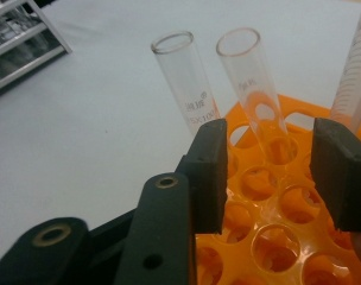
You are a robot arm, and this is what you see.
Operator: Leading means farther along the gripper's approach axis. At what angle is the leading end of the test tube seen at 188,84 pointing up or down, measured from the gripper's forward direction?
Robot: 66° down
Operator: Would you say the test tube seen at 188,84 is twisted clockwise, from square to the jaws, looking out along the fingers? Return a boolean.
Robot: false
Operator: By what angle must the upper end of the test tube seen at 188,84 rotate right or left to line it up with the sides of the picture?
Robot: turn it 21° right
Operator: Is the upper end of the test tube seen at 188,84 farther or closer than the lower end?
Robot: closer
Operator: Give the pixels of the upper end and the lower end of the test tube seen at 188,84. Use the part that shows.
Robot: 169,33 and 206,130
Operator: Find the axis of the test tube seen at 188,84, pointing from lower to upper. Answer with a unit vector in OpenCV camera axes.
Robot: (-0.35, -0.74, -0.58)
